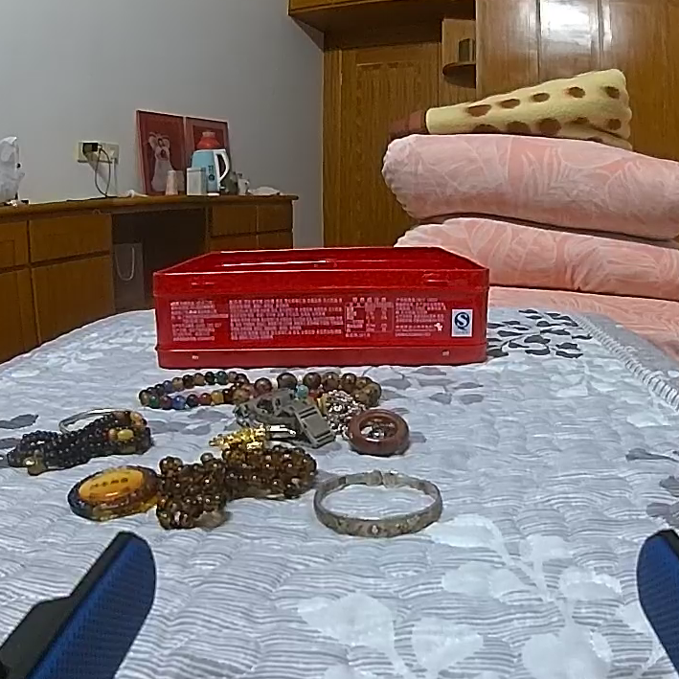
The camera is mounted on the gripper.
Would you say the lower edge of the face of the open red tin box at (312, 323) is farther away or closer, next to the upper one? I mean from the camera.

farther away

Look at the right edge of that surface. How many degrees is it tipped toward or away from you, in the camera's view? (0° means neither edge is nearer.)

2 degrees toward

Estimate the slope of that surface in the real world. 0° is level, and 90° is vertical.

89 degrees

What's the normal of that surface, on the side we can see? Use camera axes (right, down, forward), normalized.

(0.01, 0.21, -0.98)

